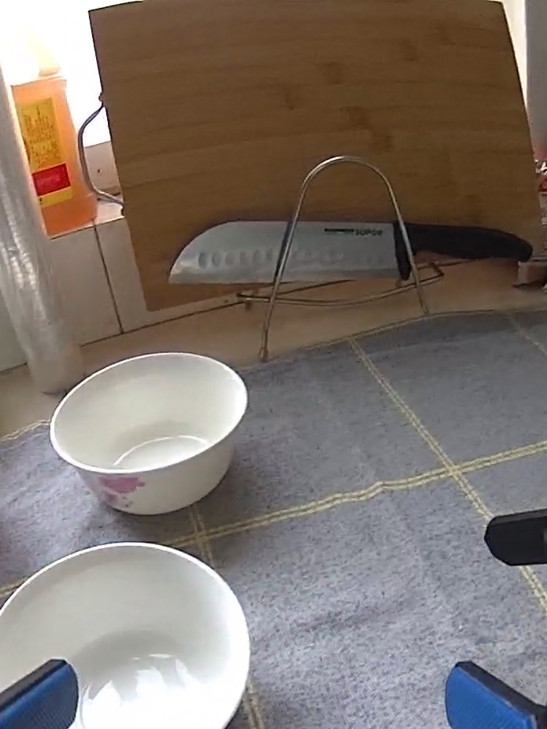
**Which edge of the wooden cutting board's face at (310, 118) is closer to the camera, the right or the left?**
the left edge

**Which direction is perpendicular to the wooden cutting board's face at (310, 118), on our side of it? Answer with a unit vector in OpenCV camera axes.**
(0.24, 0.18, -0.95)

